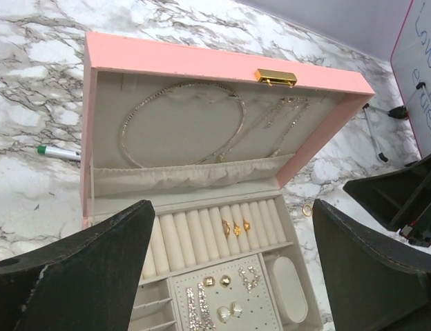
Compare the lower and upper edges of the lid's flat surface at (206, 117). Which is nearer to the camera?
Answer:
Upper.
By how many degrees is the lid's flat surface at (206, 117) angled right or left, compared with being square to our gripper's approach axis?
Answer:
21 degrees right.
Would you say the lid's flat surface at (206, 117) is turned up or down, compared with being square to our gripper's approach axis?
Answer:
Down.
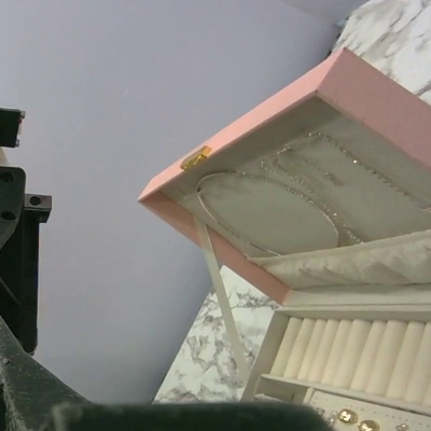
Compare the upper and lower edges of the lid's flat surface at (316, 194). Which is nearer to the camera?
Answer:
Upper.
